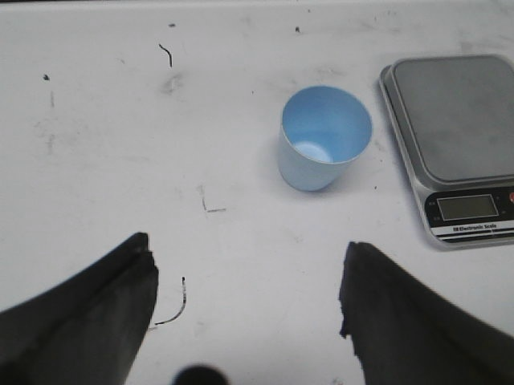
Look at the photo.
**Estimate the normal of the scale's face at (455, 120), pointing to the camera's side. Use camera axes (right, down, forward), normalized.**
x=0.07, y=-0.36, z=-0.93

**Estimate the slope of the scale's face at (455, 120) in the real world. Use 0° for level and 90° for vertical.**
2 deg

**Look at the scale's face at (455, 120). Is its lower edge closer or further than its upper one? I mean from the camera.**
closer

